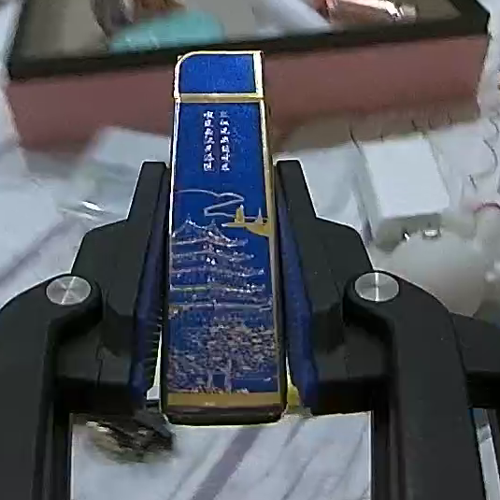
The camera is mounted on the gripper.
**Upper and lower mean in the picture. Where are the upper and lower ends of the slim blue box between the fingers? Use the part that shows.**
(218, 50) and (226, 424)

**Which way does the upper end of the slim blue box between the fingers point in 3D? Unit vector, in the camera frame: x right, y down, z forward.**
x=-0.05, y=-0.89, z=0.46

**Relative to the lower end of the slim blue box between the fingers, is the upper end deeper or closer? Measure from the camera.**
Deeper.

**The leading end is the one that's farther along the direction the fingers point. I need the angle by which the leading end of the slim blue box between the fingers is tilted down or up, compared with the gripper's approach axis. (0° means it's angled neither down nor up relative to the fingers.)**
26 deg up.

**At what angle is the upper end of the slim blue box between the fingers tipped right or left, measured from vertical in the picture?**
1 deg left.

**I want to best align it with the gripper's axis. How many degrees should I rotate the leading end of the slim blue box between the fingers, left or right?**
0 deg.

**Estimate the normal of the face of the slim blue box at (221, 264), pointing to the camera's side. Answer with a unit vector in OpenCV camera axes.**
x=0.06, y=-0.46, z=-0.89

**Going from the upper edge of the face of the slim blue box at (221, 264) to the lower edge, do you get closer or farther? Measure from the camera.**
Closer.

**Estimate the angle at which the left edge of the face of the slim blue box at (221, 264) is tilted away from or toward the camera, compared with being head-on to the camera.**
1 deg toward.

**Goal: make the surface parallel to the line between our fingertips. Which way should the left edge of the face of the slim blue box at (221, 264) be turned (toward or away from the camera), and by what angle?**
0 deg.

